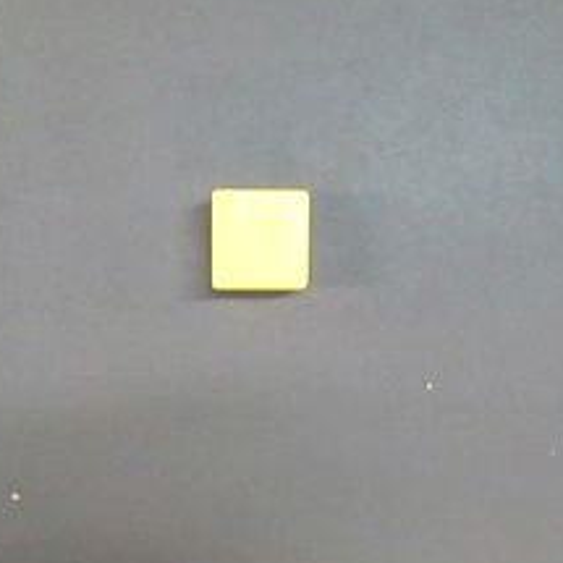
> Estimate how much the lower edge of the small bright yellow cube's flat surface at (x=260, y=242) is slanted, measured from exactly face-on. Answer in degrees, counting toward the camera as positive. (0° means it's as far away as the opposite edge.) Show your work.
Normal (right, down, forward): (-0.02, 0.05, -1.00)
Result: -1
